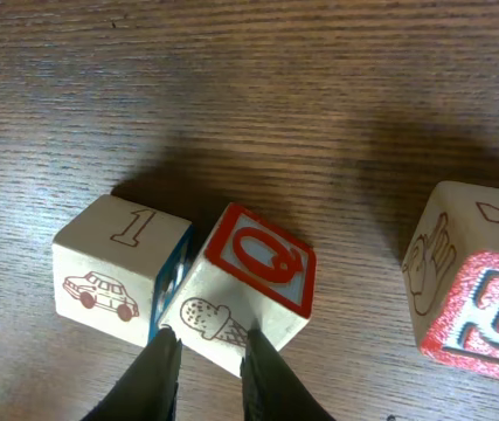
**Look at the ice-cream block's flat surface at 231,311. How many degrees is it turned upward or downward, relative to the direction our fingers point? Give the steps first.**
Normal (right, down, forward): (-0.16, 0.42, -0.89)
Fingers: (-0.09, -0.42, 0.90)
Result: 1 deg down

